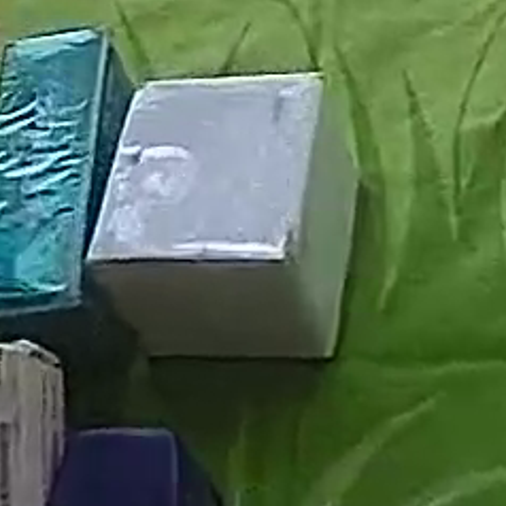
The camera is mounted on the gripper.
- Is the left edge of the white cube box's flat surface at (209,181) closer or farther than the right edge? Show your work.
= Normal (right, down, forward): [-0.27, -0.55, -0.79]
Result: farther
